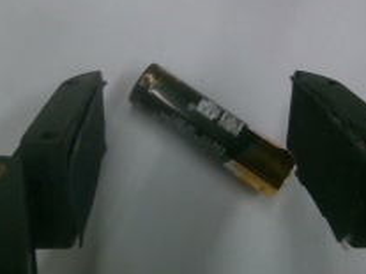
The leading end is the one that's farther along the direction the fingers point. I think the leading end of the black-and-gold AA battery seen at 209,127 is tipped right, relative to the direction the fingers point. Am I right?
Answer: No
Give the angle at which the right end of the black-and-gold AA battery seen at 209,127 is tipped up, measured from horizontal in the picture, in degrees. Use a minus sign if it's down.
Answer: -35
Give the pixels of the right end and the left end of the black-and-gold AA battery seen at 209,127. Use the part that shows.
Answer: 284,179 and 139,78
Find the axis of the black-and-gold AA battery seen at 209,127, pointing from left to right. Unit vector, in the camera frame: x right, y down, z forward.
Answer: (0.82, 0.58, -0.01)
